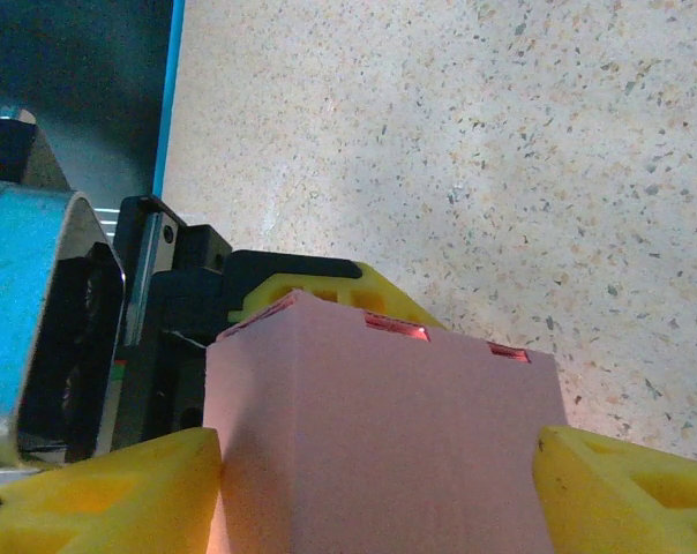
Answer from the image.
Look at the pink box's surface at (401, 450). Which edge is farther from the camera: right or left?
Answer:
Right.
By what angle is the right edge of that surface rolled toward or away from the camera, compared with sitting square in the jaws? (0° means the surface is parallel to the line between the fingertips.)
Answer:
42° away.
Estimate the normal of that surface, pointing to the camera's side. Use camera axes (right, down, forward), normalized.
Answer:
[0.62, -0.36, -0.70]
